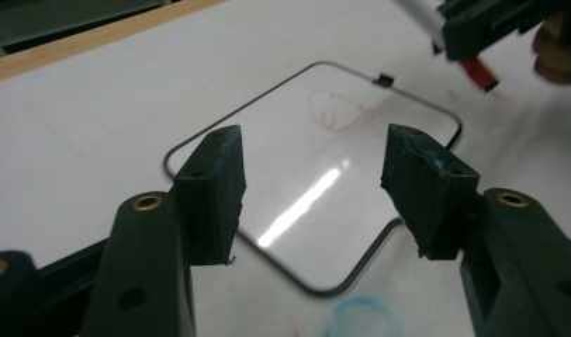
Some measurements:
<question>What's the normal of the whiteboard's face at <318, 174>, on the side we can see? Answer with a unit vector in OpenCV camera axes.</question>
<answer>[0.00, -0.68, -0.74]</answer>
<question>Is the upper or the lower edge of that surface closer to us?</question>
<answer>The lower edge</answer>
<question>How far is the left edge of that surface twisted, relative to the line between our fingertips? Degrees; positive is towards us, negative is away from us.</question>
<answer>2</answer>
